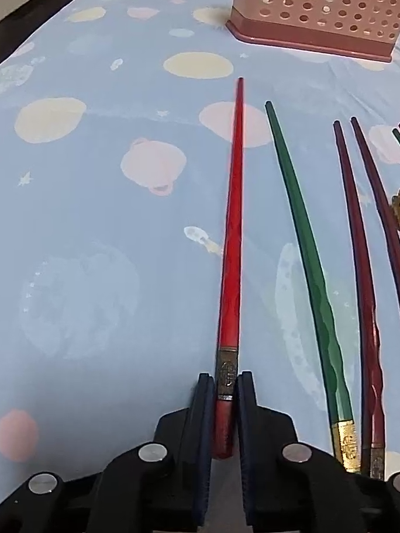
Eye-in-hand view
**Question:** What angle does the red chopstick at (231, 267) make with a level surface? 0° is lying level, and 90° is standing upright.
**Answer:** 1 degree

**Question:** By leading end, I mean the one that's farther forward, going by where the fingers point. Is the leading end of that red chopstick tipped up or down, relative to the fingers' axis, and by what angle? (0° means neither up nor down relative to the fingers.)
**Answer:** up by 45 degrees

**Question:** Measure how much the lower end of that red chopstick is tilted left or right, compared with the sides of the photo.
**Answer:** left by 3 degrees

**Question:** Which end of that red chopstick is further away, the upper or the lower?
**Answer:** upper

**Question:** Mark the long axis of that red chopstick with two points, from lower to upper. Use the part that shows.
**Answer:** (221, 458) and (240, 77)

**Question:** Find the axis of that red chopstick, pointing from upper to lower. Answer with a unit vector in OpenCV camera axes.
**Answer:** [-0.09, 0.83, -0.54]

